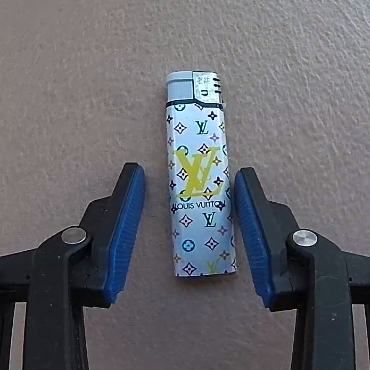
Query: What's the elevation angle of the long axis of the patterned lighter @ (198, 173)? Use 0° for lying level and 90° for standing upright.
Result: 1 deg
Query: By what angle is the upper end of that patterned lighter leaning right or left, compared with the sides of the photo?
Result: 5 deg left
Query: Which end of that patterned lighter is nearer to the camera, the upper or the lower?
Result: the lower end
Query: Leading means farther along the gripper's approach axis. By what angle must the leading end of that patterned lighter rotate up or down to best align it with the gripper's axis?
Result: turn it 50 deg down
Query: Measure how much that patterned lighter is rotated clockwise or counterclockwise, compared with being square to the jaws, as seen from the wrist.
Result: 6 deg counterclockwise
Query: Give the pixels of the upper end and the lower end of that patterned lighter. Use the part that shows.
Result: (190, 70) and (207, 275)
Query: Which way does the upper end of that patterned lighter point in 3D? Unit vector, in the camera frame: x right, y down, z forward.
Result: [-0.07, -0.99, 0.12]
